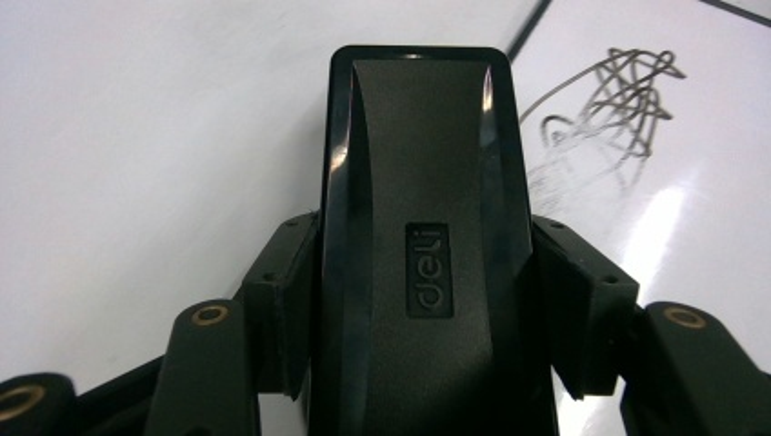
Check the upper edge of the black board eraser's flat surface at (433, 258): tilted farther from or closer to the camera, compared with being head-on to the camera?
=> Farther.
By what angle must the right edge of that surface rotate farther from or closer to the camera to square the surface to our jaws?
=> Turn it closer to the camera by 1 deg.
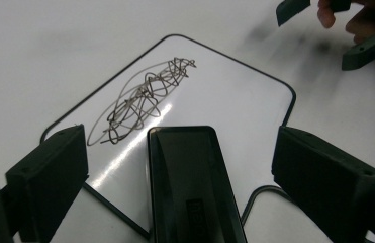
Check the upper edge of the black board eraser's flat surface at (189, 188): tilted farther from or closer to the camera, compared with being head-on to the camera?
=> Farther.
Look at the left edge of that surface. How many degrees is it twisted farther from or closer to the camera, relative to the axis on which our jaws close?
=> Closer by 4 deg.
